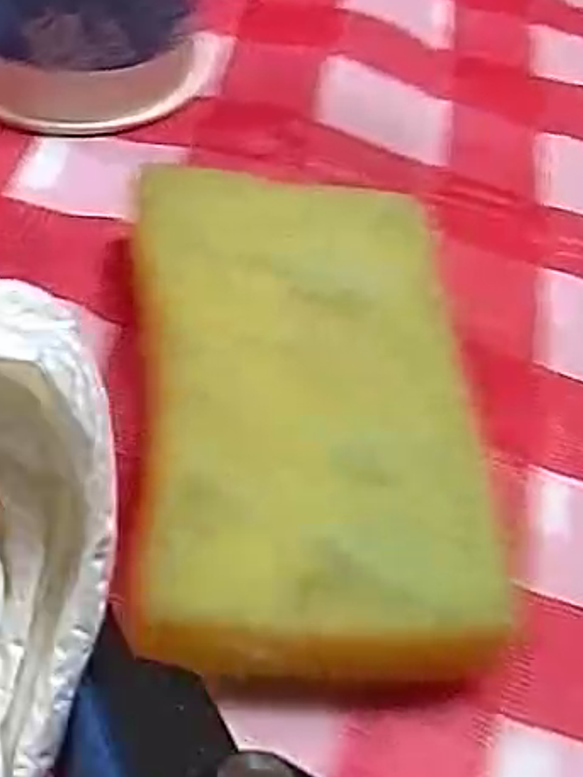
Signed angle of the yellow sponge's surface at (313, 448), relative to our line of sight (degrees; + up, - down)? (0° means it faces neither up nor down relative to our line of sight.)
33
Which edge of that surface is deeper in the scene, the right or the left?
Right
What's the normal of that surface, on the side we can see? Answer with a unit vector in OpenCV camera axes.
[0.24, -0.57, -0.78]
